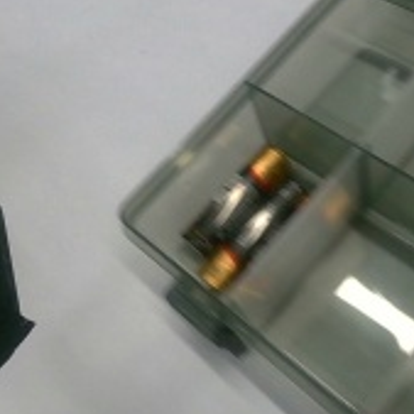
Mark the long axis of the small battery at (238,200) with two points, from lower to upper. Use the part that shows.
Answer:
(193,247) and (283,153)
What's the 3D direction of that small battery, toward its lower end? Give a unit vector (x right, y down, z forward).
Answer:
x=-0.69, y=0.72, z=-0.08
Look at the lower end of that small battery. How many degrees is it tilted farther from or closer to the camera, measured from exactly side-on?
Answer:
8 degrees closer to the camera.
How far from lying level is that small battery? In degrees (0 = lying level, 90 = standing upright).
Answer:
3 degrees.
